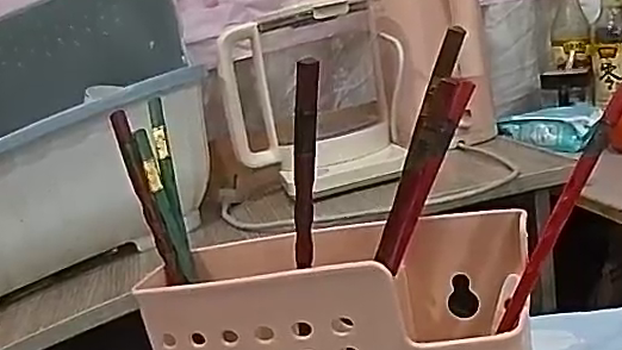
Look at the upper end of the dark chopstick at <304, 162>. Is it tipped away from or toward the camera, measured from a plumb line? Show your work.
Ends: upper <308, 57>; lower <304, 268>
Axis, lower to upper (right, down, forward): (-0.01, -0.92, -0.38)
Up: (-0.20, -0.96, -0.17)
Result: toward
